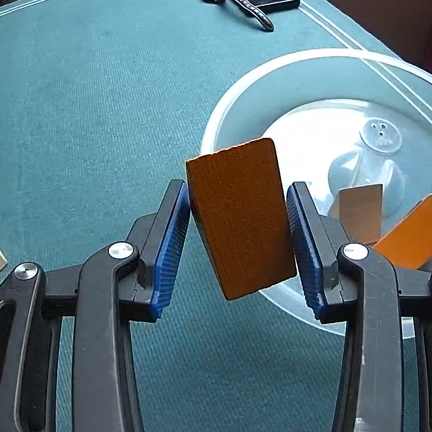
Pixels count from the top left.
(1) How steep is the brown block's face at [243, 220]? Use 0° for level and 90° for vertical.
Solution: 42 deg
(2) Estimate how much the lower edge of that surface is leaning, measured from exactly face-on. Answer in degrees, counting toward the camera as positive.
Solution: -17
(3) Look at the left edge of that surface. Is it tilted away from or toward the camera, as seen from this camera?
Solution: toward
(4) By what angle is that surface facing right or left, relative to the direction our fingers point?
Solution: right by 10 deg
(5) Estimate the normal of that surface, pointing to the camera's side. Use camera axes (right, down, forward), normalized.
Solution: [0.11, 0.27, -0.96]
